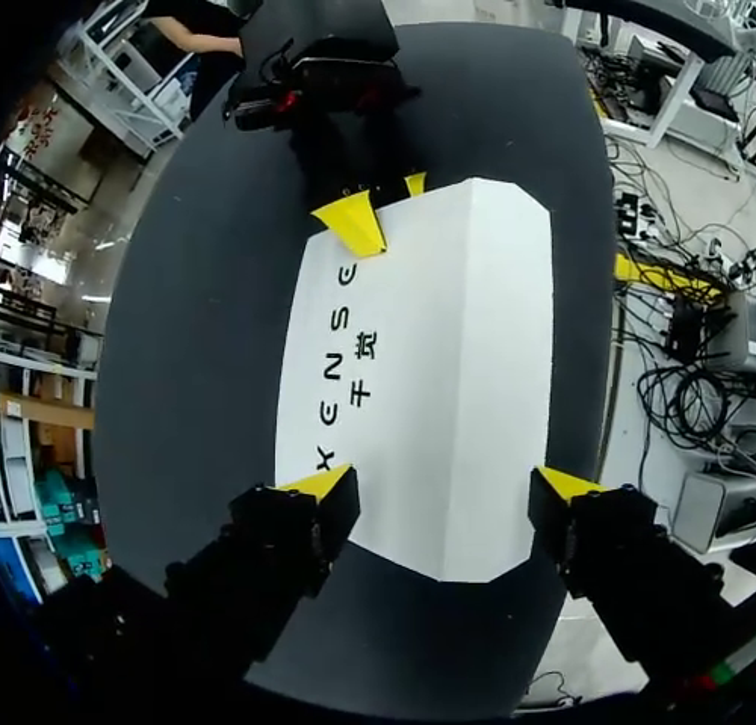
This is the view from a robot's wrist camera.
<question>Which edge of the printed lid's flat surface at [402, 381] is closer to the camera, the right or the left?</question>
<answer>right</answer>
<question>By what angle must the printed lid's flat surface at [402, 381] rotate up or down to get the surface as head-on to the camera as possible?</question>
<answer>turn it 7 degrees down</answer>
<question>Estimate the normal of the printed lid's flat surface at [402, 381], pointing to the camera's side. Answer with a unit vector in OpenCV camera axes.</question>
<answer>(-0.70, -0.14, -0.70)</answer>
